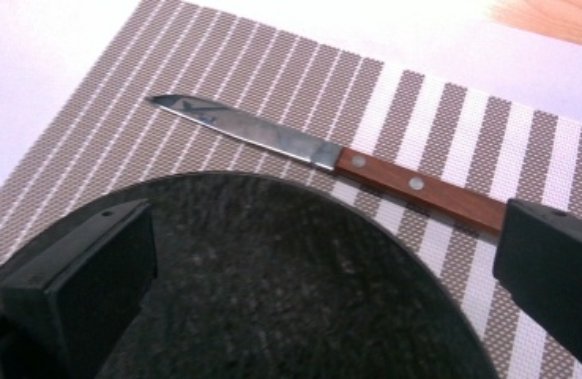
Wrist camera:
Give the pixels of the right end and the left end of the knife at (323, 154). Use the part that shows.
(505, 220) and (150, 92)
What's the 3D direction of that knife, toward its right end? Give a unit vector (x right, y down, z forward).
[0.89, 0.36, -0.27]
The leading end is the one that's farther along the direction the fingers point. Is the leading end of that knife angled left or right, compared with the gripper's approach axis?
Left.
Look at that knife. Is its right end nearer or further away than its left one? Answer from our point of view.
Nearer.
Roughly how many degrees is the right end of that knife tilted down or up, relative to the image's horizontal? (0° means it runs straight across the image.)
Down by 20 deg.
